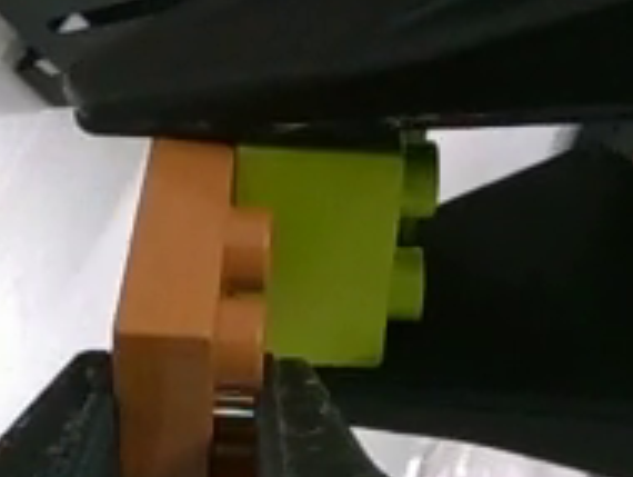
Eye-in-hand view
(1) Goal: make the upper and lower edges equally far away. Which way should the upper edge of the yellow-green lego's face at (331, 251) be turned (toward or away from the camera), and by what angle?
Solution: turn it 27 degrees away from the camera
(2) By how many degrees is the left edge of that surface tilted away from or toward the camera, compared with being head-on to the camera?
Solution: 6 degrees toward the camera
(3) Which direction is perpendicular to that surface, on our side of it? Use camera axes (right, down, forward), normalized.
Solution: (0.09, 0.44, -0.89)
